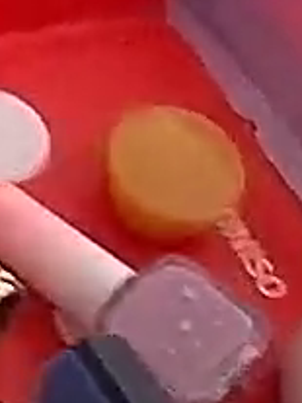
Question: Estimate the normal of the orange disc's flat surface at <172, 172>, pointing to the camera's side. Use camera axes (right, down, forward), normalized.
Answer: x=0.32, y=-0.59, z=-0.74

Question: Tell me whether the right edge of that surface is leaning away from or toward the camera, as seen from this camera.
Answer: away from the camera

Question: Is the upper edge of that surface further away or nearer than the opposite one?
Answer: further away

